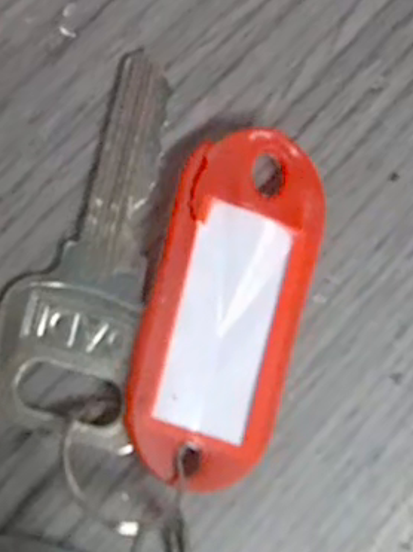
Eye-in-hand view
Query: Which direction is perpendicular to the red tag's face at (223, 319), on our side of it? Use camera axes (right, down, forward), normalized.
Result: x=0.32, y=-0.01, z=-0.95
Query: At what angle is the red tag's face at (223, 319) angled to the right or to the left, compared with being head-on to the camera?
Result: to the right by 20 degrees
